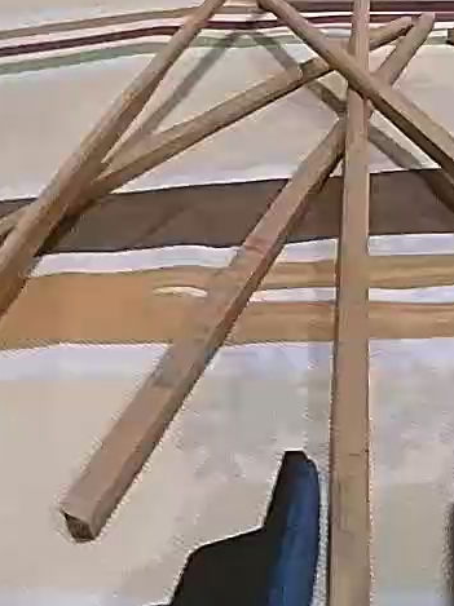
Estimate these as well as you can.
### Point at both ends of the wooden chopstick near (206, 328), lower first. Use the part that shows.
(73, 536) and (347, 124)

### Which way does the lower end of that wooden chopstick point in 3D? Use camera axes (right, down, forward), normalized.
x=-0.43, y=0.63, z=-0.65

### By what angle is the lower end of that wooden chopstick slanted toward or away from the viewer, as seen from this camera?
Toward by 42 degrees

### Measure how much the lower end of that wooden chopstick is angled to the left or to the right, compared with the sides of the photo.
Left by 34 degrees

